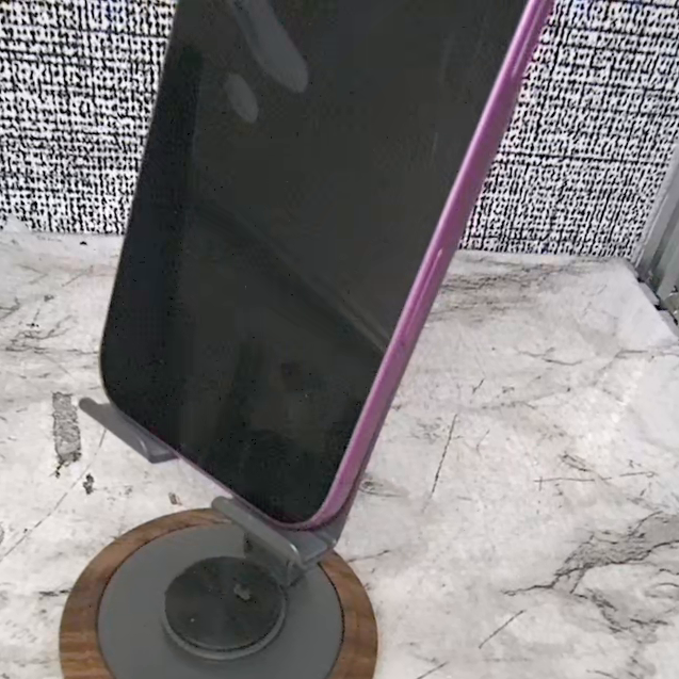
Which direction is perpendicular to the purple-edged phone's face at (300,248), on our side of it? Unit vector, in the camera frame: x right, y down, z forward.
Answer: (-0.47, -0.05, -0.88)
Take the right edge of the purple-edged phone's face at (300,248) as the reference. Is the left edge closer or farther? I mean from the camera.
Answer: Farther.
